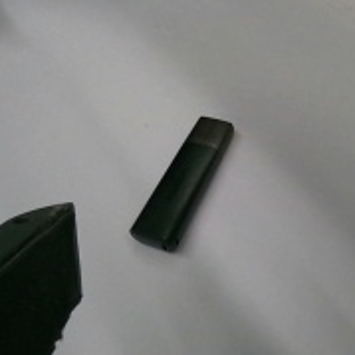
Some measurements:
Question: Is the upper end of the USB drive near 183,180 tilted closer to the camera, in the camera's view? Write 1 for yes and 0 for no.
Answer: 0

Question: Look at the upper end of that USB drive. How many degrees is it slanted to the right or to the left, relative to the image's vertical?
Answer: right by 29 deg

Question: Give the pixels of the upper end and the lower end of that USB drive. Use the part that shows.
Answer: 219,117 and 147,245

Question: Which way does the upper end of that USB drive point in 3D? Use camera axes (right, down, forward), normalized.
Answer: x=0.44, y=-0.77, z=0.46

